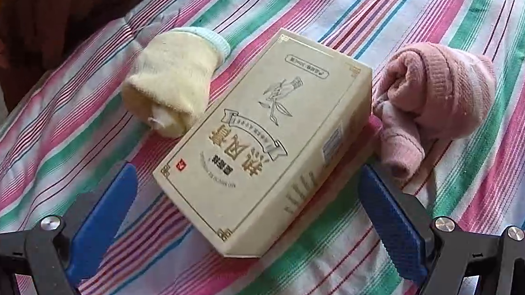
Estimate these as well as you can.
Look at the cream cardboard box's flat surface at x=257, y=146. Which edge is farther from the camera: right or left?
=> left
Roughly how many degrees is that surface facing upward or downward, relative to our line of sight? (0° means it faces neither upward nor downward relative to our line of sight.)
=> 21 deg up
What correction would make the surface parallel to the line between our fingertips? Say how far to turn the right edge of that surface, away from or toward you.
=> turn it 20 deg away from me
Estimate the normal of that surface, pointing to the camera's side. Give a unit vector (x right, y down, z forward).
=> [-0.29, -0.34, -0.90]
